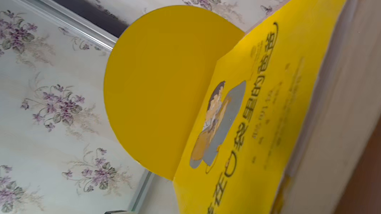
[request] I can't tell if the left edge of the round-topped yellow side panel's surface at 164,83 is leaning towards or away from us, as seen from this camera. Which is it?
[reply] towards us
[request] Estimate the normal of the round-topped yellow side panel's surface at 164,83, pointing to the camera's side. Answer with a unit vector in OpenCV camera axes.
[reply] [0.24, -0.07, -0.97]
